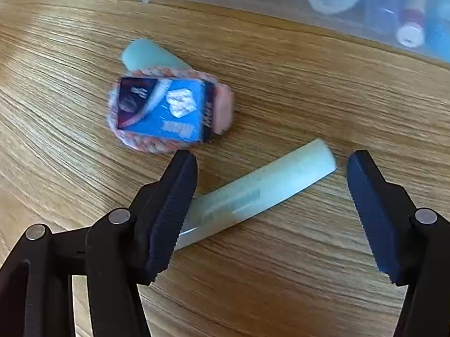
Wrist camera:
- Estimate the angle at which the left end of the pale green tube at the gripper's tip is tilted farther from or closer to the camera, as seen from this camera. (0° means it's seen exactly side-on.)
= Farther by 3 deg.
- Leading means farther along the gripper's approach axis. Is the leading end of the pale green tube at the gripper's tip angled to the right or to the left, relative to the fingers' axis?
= Right.
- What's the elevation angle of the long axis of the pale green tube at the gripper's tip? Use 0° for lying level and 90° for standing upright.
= 1 deg.
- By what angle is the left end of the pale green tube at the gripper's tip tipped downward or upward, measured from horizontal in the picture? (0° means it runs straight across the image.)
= Down by 28 deg.
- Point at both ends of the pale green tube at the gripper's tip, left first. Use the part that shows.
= (x=168, y=235) and (x=330, y=150)
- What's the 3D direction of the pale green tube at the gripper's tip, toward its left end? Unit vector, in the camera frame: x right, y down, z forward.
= (-0.88, 0.47, 0.07)
